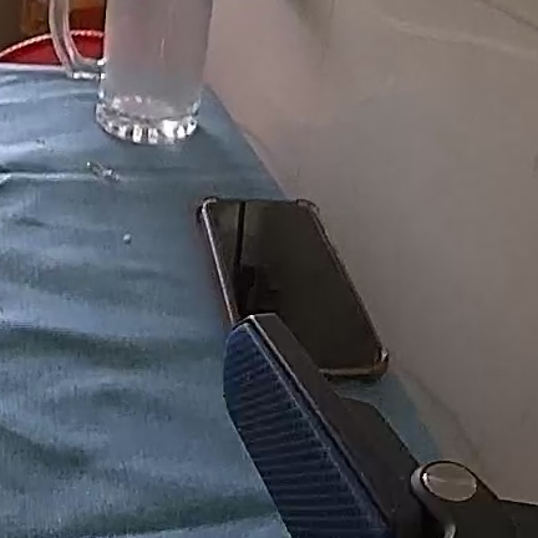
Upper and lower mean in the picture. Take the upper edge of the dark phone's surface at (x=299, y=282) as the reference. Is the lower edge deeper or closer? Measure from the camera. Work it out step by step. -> Normal (right, down, forward): [0.18, -0.81, -0.56]
Result: closer
